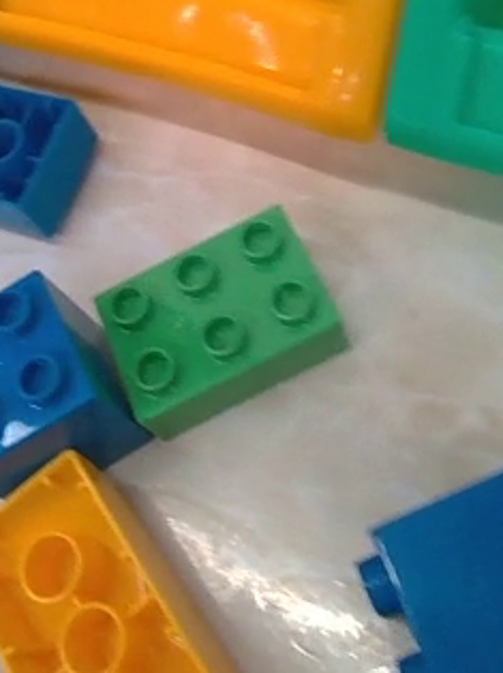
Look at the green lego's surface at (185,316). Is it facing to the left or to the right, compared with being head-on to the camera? to the left
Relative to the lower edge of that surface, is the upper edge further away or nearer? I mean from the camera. further away
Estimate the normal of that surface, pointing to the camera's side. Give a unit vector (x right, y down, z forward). (-0.19, -0.29, -0.94)
